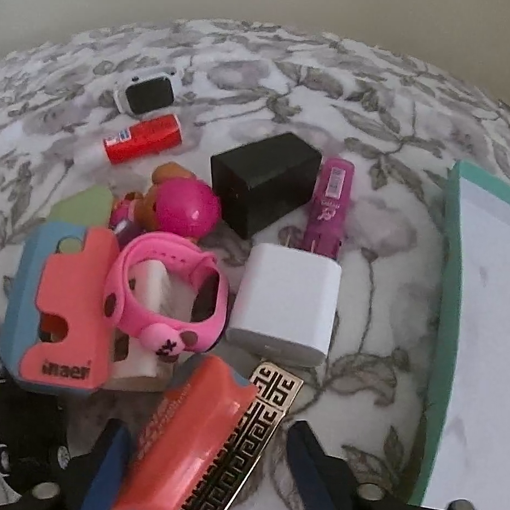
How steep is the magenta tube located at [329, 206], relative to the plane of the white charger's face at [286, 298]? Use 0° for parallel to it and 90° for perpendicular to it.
0 degrees
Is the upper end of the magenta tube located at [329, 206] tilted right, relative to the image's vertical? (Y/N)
Y
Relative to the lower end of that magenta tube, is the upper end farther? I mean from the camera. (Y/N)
Y
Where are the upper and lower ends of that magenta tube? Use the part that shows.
[338, 157] and [319, 254]
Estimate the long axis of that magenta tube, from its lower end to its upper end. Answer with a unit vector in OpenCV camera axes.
(0.28, -0.80, 0.52)
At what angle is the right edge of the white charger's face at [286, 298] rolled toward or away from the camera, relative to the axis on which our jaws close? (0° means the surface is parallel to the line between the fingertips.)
toward the camera by 6 degrees
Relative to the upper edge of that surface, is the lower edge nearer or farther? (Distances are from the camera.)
nearer
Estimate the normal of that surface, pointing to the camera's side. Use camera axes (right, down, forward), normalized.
(0.03, -0.54, -0.84)
